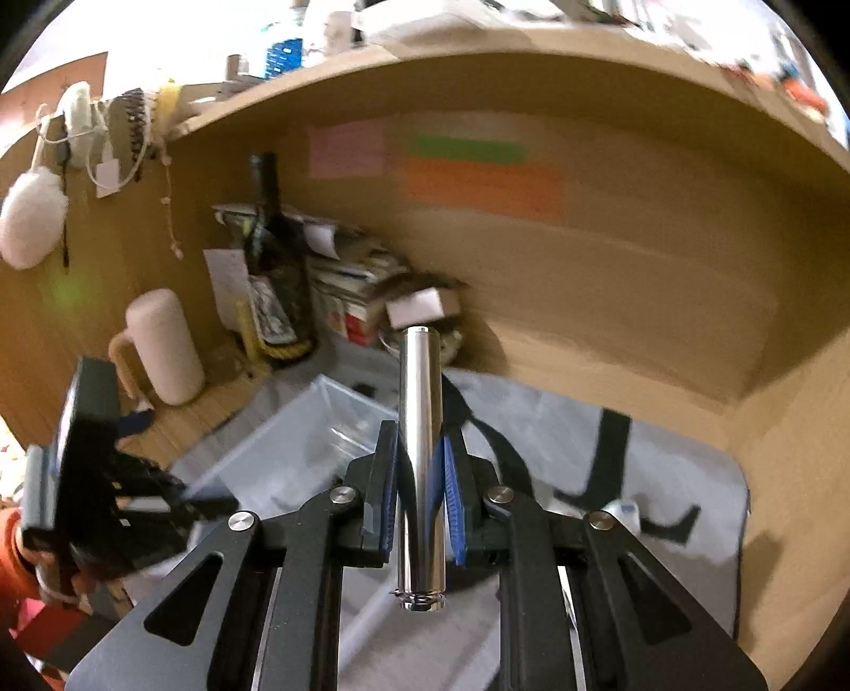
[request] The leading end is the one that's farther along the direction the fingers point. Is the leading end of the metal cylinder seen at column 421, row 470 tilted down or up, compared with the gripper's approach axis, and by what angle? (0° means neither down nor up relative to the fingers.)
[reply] up by 51°
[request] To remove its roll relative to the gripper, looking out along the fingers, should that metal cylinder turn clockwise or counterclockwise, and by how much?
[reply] turn it clockwise by 2°
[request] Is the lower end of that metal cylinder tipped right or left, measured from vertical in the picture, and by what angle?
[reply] right by 1°
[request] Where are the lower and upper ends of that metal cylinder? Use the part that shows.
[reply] column 425, row 611 and column 418, row 326
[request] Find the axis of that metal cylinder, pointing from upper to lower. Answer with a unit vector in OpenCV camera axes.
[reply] [0.03, 0.90, -0.44]
